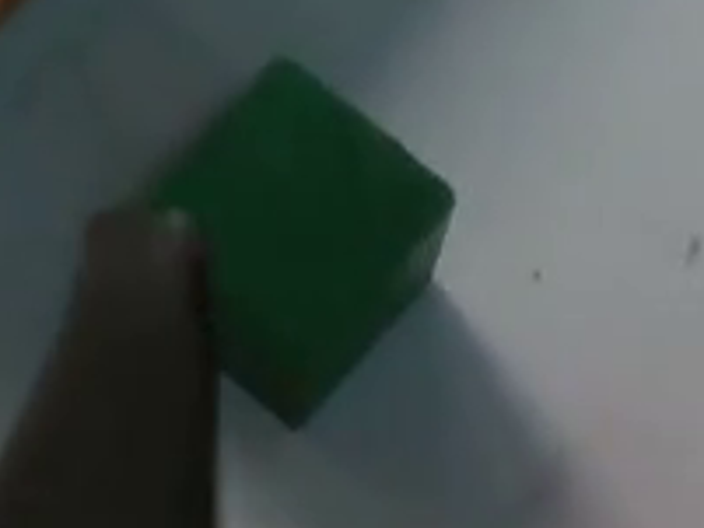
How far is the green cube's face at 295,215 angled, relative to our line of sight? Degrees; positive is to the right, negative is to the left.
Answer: 6
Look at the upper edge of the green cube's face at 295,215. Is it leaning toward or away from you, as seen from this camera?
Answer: Away.
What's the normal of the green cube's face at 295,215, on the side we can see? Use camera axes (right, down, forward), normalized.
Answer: x=0.12, y=-0.33, z=-0.94
